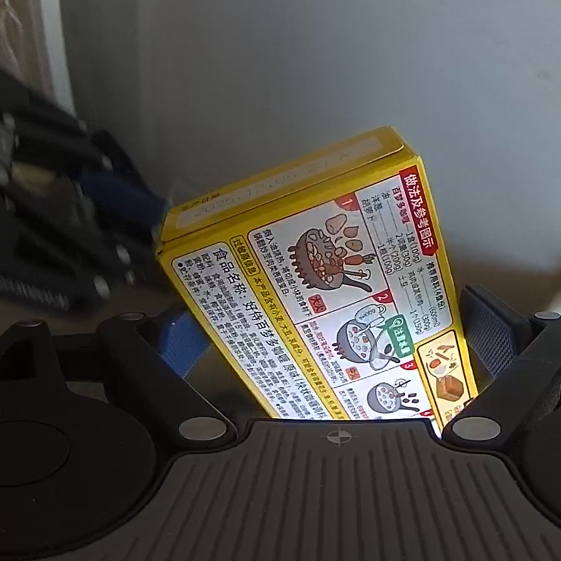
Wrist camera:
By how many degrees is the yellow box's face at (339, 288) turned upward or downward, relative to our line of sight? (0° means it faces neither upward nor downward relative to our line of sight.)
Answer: 32° downward
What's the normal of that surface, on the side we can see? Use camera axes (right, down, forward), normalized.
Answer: [0.03, 0.52, -0.85]
